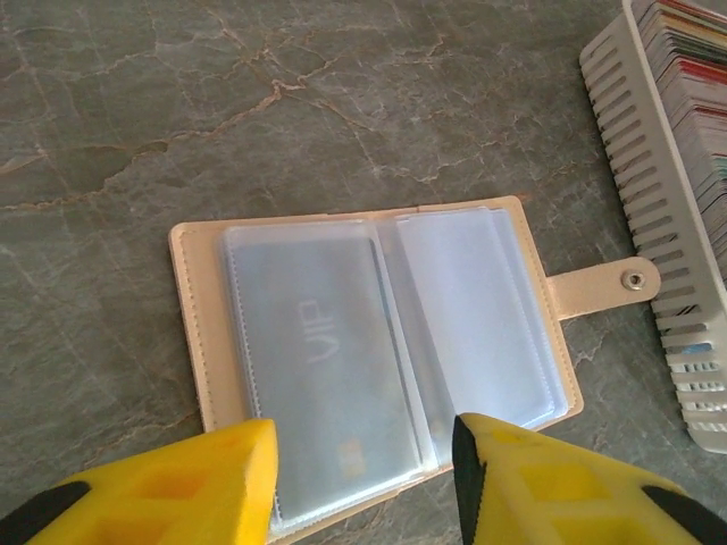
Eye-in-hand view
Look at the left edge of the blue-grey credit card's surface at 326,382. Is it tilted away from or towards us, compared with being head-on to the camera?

Towards us

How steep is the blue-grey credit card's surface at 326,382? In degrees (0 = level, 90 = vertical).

4 degrees

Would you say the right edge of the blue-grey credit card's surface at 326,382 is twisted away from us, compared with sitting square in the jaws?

Yes

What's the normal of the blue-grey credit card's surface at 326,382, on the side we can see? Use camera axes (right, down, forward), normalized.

[0.46, -0.22, -0.86]

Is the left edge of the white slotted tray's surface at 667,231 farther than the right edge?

Yes

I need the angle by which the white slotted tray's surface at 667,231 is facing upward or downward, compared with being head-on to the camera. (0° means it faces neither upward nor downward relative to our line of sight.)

Downward by 1 degree

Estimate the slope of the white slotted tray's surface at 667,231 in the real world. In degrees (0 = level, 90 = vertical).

79 degrees

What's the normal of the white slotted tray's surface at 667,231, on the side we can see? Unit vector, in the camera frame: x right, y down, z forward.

[-0.96, 0.06, -0.28]

